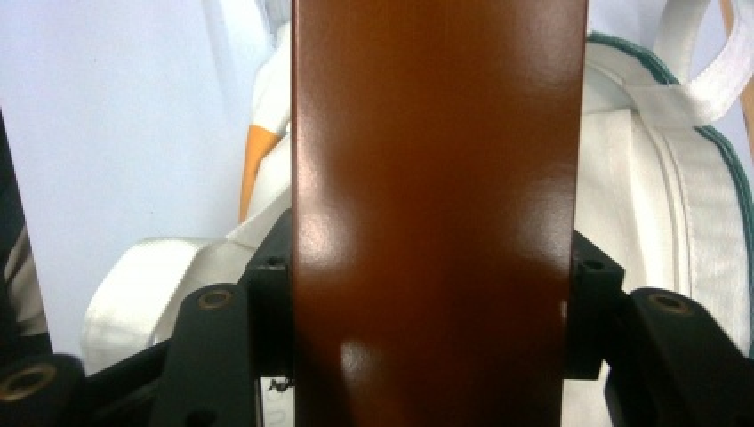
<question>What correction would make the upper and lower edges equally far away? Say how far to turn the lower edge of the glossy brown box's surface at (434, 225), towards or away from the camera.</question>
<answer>Turn it towards the camera by 8 degrees</answer>
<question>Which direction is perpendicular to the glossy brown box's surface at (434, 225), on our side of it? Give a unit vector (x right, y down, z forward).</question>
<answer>[-0.03, 0.11, -0.99]</answer>
